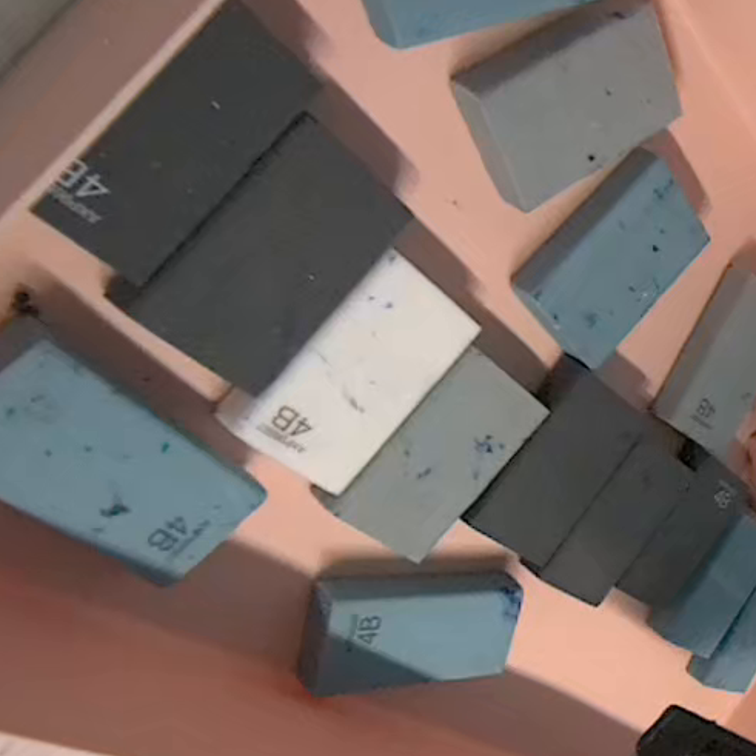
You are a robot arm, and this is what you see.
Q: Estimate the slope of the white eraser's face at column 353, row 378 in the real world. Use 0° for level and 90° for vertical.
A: 1 degree
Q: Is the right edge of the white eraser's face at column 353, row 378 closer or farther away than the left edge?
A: farther away
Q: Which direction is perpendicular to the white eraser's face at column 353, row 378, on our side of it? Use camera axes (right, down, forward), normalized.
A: (0.43, 0.37, -0.82)
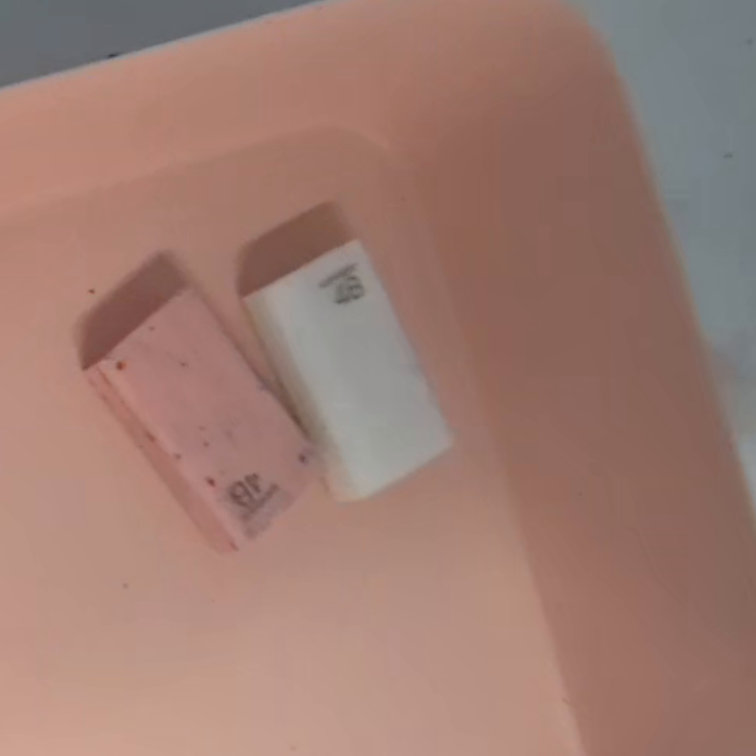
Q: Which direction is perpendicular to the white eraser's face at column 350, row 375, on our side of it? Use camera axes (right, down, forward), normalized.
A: (0.63, -0.13, -0.77)
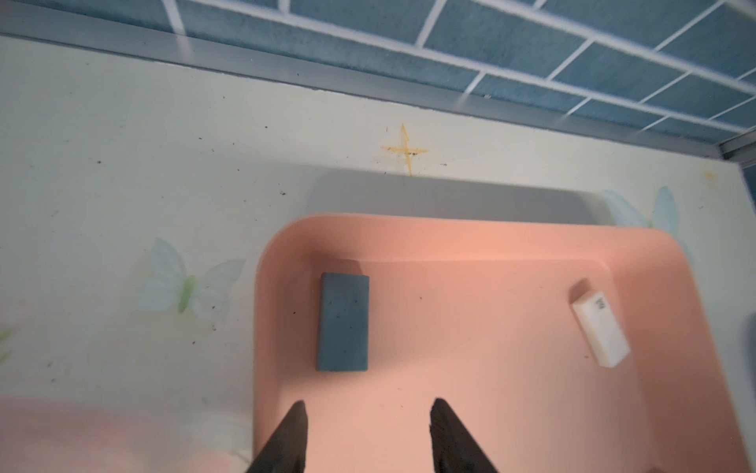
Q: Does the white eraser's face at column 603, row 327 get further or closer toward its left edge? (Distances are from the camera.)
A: closer
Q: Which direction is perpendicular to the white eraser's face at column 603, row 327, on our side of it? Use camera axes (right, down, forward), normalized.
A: (0.38, -0.23, -0.89)
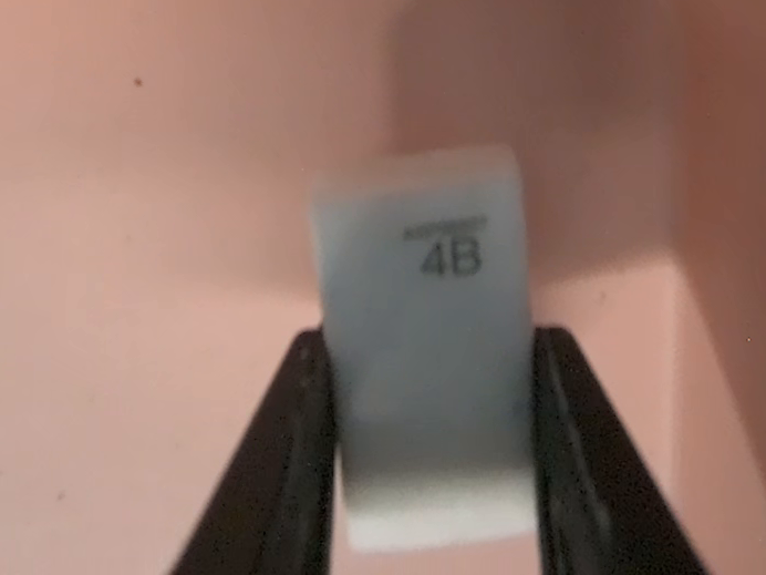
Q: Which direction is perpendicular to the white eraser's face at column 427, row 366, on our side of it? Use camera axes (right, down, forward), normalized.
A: (-0.04, 0.38, -0.92)
